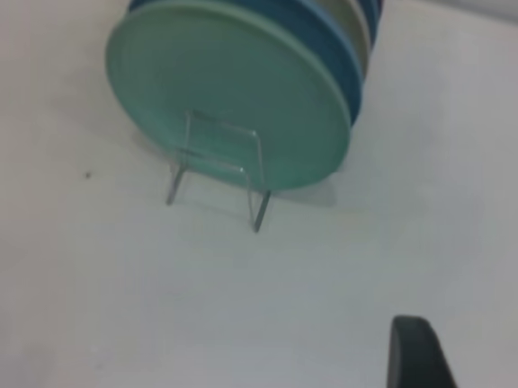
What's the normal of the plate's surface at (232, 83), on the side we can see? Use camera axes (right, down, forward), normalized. x=-0.31, y=0.83, z=-0.47
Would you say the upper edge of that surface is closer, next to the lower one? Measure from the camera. Yes.
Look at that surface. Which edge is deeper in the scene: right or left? Left.
